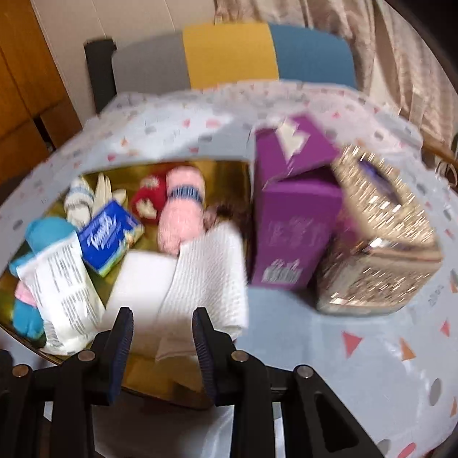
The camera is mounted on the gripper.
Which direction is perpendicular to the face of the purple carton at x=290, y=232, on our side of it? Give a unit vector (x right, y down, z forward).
x=-0.04, y=0.70, z=-0.71
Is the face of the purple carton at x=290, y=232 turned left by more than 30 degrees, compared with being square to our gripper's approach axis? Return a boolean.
False
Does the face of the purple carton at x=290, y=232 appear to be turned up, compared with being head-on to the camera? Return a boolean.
False
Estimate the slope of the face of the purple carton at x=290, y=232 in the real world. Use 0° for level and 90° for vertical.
88 degrees.
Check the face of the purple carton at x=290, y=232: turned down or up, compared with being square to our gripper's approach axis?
Down.
